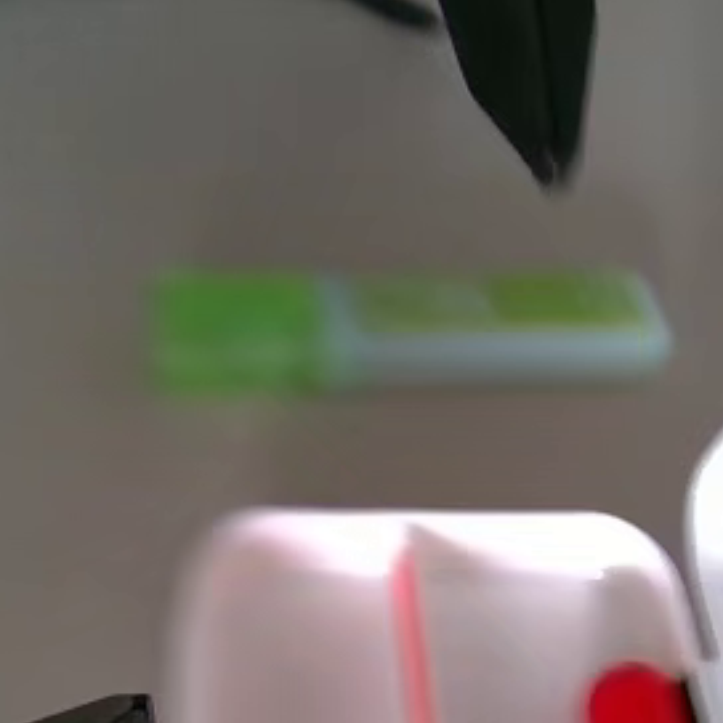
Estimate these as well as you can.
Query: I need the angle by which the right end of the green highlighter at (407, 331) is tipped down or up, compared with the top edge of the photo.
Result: Up by 2 degrees.
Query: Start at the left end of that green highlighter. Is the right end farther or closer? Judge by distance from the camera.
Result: Farther.
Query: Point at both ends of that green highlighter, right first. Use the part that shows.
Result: (669, 325) and (150, 339)
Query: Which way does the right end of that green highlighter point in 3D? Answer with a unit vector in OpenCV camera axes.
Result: (0.99, -0.03, 0.16)
